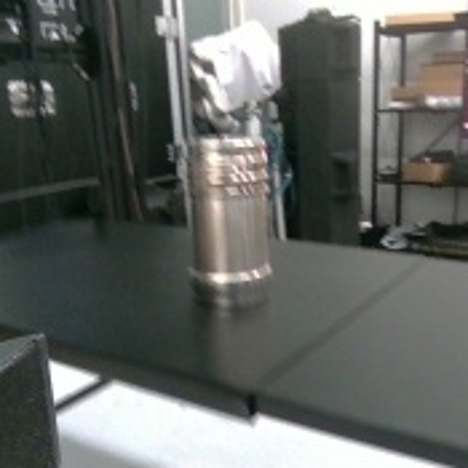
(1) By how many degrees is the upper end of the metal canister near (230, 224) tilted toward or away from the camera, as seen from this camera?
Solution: 11 deg toward the camera
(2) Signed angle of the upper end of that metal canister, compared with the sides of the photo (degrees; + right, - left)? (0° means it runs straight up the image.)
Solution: 0
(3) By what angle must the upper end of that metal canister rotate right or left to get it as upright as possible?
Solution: turn it 4 deg left
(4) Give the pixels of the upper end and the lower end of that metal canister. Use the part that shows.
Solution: (230, 137) and (229, 308)
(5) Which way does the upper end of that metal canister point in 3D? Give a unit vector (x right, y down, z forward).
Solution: x=0.01, y=-0.98, z=-0.21
